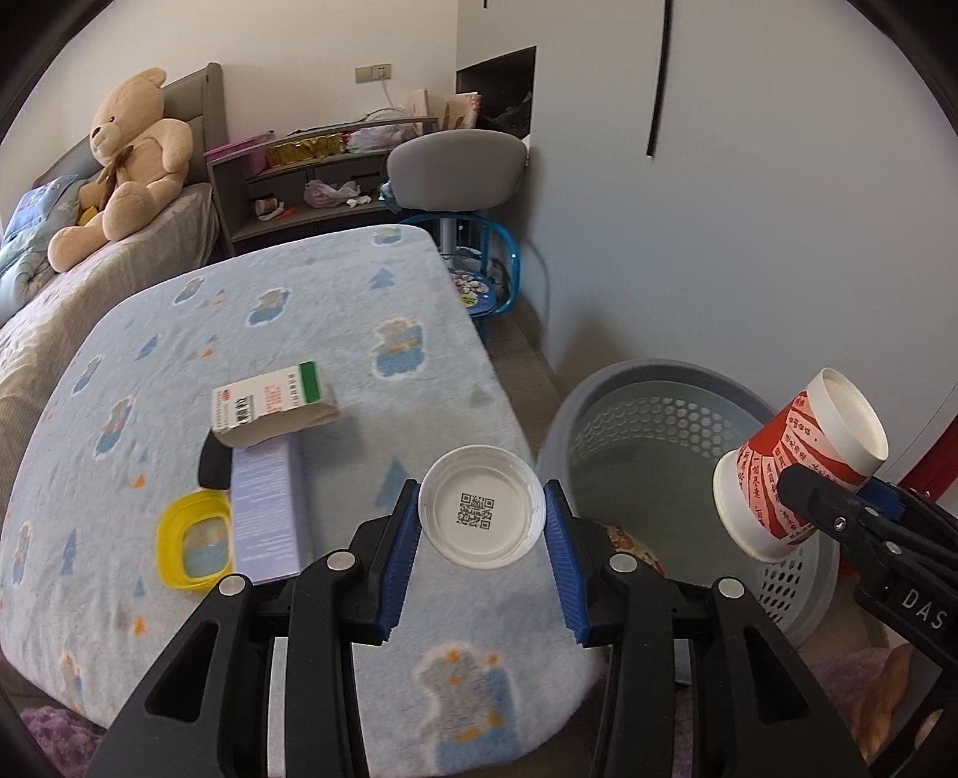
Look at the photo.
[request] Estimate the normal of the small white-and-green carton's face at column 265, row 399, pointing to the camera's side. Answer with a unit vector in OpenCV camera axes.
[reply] [0.16, -0.62, -0.77]
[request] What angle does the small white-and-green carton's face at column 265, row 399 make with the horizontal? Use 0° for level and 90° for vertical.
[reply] 10 degrees
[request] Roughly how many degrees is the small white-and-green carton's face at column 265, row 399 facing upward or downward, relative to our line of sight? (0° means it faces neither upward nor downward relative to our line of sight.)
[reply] 39 degrees up
